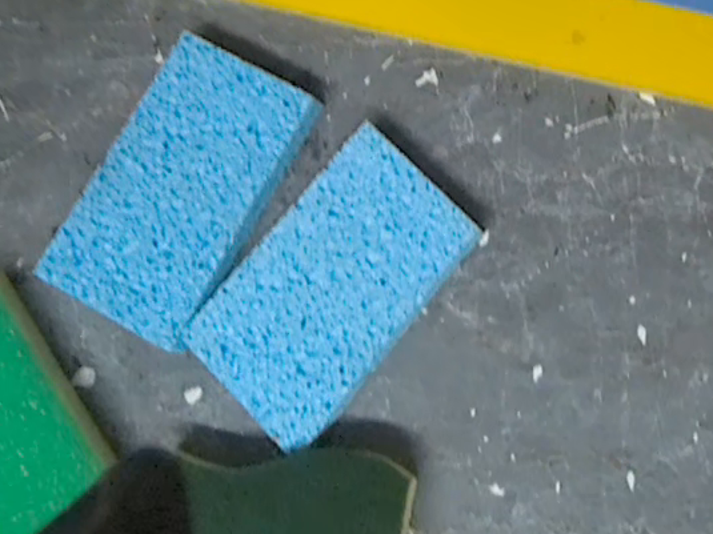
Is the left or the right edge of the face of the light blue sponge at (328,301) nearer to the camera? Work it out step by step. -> Normal (right, down, forward): x=-0.26, y=-0.08, z=-0.96
Result: The right edge.
